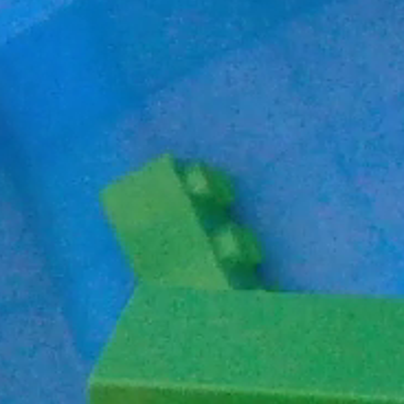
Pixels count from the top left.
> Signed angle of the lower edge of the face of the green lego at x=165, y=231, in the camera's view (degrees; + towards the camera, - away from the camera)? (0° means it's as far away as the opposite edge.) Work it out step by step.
Normal (right, down, forward): [-0.31, -0.09, -0.94]
Result: 4
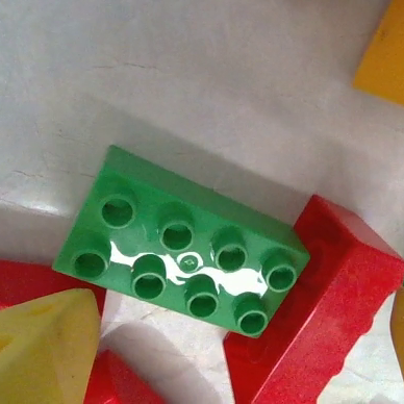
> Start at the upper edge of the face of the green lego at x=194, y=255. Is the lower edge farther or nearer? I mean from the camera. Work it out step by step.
Normal (right, down, forward): [0.13, 0.39, -0.91]
Result: Farther
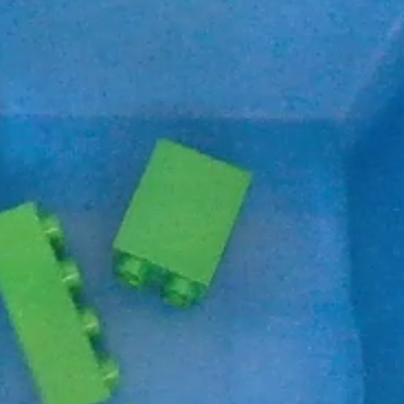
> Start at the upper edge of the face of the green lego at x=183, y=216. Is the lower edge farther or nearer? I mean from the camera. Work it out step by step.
Normal (right, down, forward): [0.11, -0.33, -0.94]
Result: Nearer
